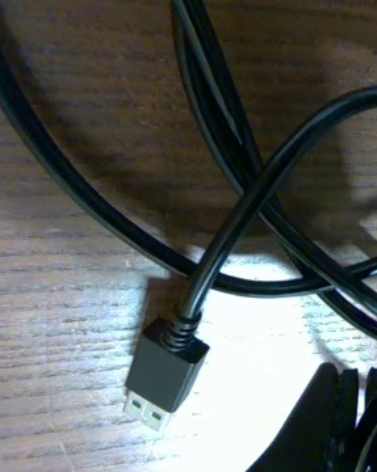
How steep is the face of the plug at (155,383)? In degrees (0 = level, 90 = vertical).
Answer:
26 degrees
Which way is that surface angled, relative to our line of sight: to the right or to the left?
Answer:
To the left
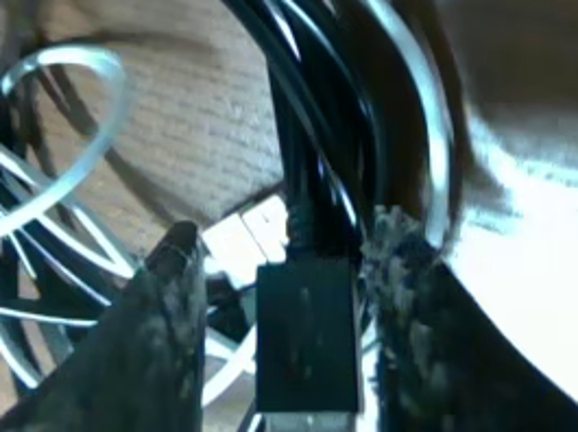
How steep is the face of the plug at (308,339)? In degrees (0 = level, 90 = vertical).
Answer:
45 degrees
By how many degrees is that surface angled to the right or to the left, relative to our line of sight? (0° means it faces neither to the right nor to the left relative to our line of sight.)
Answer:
0 degrees
